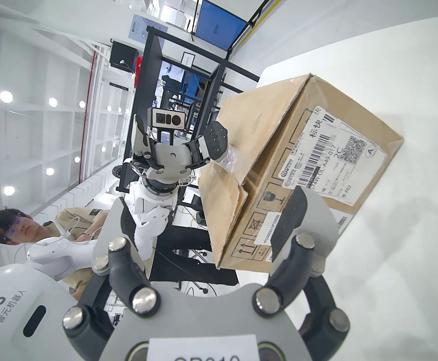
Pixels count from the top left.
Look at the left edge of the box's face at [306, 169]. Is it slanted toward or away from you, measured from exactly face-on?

Toward

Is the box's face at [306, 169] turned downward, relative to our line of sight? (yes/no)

Yes

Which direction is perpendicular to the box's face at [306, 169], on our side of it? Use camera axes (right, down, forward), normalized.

[0.15, 0.42, -0.90]

